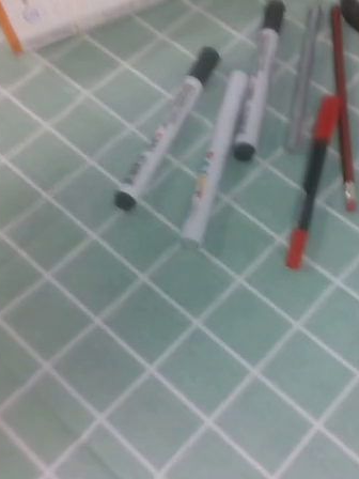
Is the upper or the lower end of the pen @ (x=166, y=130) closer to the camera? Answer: The lower end.
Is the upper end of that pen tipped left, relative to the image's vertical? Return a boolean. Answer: False
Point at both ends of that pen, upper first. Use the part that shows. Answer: (x=213, y=49) and (x=121, y=208)
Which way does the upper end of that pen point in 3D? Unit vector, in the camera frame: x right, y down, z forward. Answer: (0.42, -0.80, 0.43)
